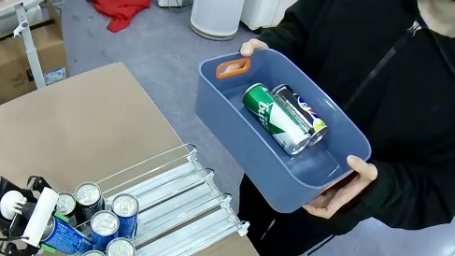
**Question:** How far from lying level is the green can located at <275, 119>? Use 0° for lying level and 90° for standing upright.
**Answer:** 3°

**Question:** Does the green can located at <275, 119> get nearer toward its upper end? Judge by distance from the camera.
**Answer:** no

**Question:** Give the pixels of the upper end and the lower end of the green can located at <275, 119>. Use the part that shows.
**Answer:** <247, 89> and <301, 150>

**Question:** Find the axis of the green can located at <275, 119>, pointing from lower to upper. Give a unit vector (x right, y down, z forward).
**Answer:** (-0.59, -0.71, 0.38)

